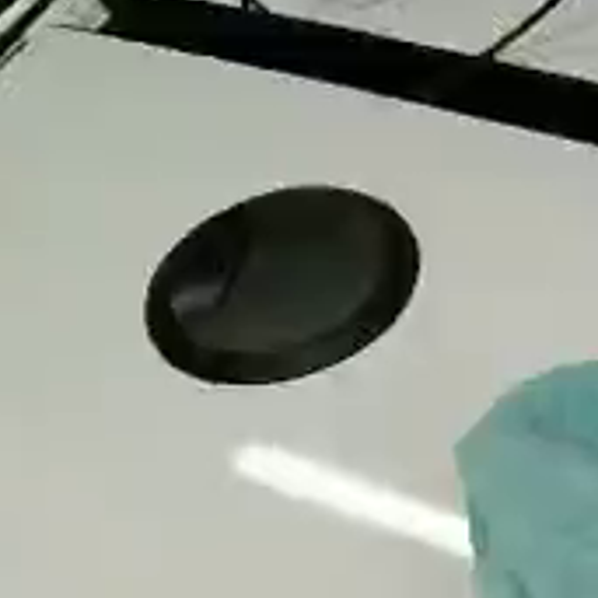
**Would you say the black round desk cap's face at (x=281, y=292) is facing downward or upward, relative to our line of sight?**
upward

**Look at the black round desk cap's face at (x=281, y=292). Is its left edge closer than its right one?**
no

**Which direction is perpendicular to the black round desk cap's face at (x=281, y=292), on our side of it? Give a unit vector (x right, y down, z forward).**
x=-0.42, y=-0.66, z=-0.62

